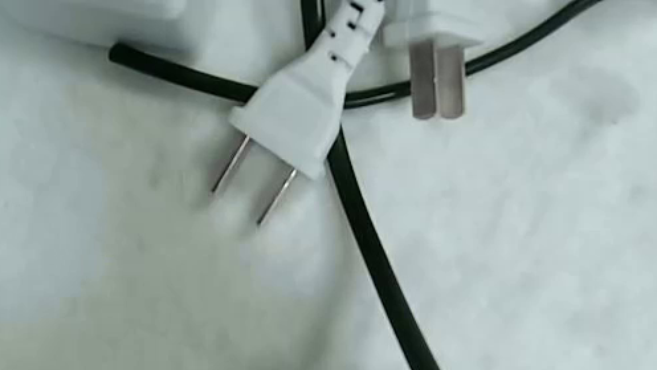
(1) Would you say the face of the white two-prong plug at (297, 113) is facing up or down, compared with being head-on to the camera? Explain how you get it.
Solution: Normal (right, down, forward): x=-0.02, y=-0.20, z=-0.98
Result: up
